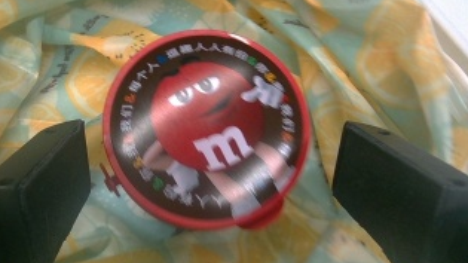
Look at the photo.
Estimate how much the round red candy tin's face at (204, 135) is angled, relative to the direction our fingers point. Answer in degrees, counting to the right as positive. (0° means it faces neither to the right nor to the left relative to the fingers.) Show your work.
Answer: Normal (right, down, forward): [0.15, -0.27, -0.95]
Fingers: [-0.13, -0.25, 0.96]
Result: 2
